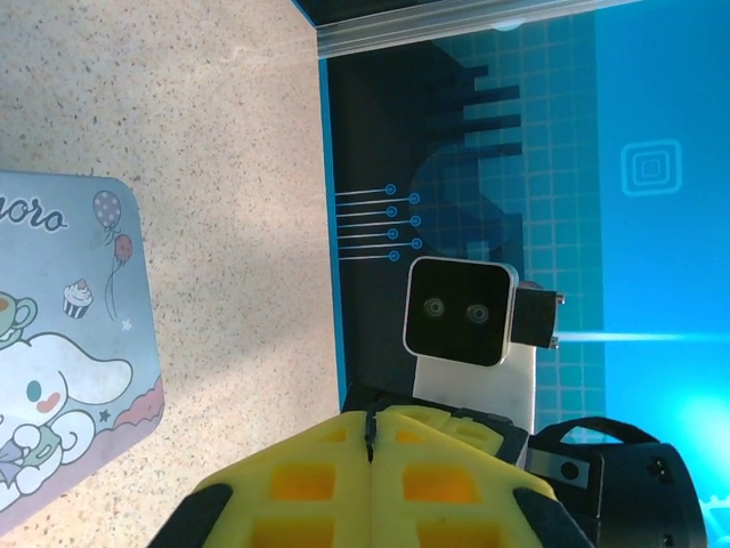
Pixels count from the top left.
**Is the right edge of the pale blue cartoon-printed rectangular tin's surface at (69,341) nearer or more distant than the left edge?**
more distant

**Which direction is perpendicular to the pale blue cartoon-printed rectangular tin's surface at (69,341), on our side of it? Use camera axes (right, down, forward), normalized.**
[0.96, -0.03, -0.27]

